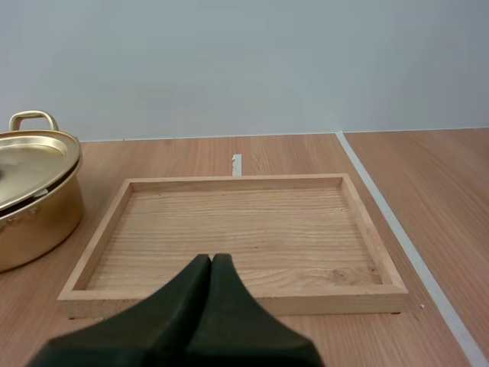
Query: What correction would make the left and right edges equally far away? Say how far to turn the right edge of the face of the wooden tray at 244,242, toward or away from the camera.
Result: Turn it 3 deg away from the camera
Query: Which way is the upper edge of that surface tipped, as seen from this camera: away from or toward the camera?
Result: Away
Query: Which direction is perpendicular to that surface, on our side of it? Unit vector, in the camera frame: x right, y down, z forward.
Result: (-0.03, -0.81, -0.58)
